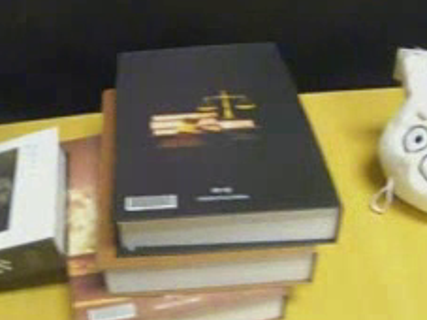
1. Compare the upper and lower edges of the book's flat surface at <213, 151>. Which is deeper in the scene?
Upper
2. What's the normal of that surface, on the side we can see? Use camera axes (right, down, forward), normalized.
(-0.02, -0.79, -0.62)
